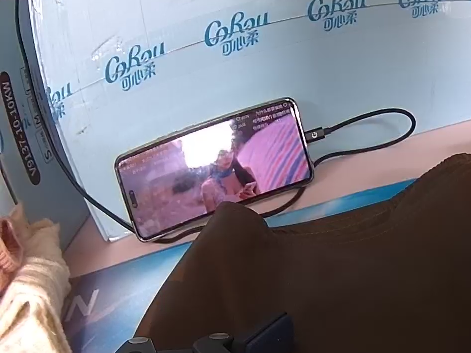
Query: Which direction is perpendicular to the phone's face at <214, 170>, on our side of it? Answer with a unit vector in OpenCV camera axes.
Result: x=-0.02, y=0.03, z=-1.00
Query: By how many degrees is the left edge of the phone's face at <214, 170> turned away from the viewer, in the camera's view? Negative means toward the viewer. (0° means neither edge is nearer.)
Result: 4
